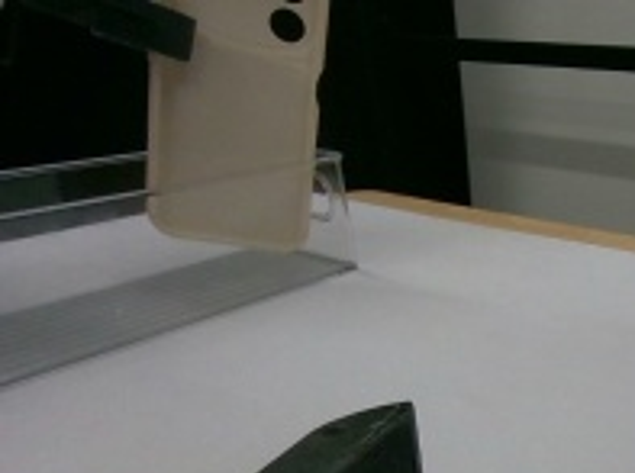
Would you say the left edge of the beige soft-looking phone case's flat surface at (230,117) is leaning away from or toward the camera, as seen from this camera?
away from the camera
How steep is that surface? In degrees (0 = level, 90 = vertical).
76°
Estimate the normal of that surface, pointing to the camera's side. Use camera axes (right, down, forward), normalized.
x=-0.22, y=0.07, z=-0.97
